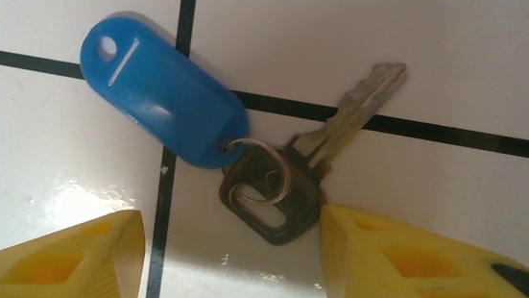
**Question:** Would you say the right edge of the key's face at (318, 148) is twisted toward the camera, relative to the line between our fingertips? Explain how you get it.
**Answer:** Normal (right, down, forward): x=-0.06, y=0.27, z=-0.96
Line between the fingertips: x=1.00, y=-0.03, z=0.09
Result: Yep

